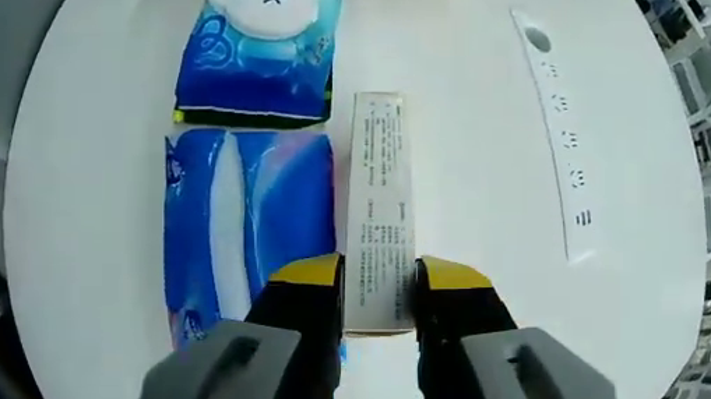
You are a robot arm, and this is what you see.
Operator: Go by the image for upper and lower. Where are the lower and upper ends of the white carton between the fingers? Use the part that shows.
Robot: (x=379, y=334) and (x=380, y=92)
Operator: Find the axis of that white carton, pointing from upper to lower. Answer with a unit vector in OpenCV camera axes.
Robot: [-0.06, 0.86, -0.50]
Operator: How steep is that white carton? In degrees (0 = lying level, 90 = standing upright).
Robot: 22°
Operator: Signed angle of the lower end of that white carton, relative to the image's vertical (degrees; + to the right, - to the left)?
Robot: 0
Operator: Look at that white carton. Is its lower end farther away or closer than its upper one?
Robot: closer
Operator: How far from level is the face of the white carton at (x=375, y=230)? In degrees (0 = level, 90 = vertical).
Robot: 25°
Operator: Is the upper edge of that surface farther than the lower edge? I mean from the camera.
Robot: yep
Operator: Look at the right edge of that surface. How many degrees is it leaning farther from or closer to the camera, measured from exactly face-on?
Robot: 6° farther
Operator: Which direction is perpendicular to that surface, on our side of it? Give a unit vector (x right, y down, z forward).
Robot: [0.05, -0.51, -0.86]
